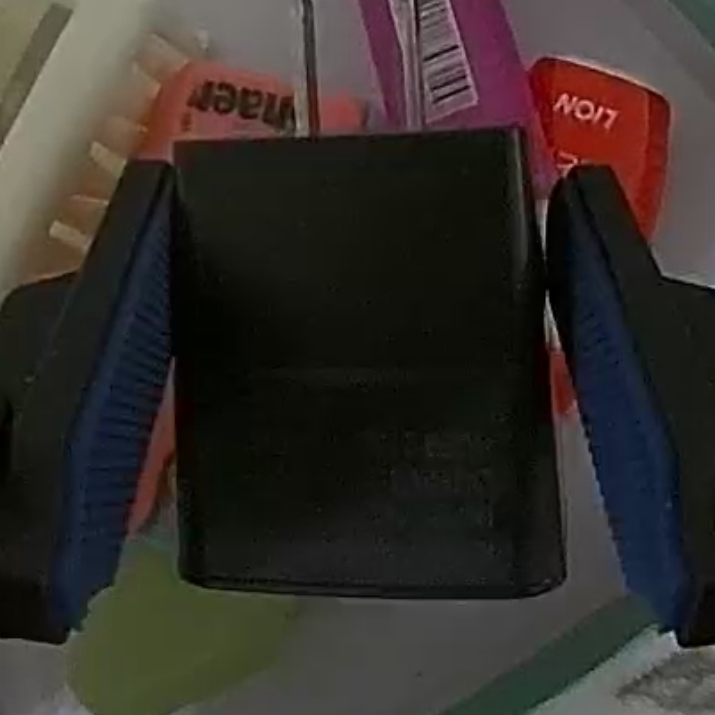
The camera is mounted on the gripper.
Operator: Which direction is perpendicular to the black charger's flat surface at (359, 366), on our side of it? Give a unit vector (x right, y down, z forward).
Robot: x=-0.15, y=-0.05, z=-0.99
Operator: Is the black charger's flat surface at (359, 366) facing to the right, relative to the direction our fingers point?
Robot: no
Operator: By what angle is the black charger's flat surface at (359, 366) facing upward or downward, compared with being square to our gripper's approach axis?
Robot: 41° upward
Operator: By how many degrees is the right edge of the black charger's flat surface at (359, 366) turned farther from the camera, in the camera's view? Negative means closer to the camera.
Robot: -9
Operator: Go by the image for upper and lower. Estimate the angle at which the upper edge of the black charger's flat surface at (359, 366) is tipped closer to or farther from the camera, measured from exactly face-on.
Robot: 2° farther from the camera
